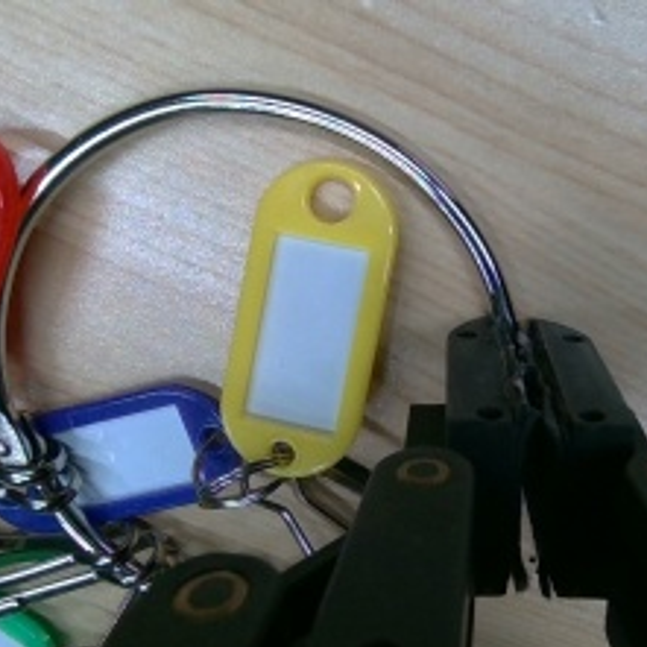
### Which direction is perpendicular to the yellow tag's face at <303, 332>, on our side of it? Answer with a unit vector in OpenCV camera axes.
[-0.20, 0.21, -0.96]

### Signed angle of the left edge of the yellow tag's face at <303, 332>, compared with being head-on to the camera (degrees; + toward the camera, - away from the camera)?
-14

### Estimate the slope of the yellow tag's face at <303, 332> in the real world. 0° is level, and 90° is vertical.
4 degrees

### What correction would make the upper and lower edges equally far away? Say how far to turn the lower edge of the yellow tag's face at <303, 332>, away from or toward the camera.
Turn it toward the camera by 13 degrees

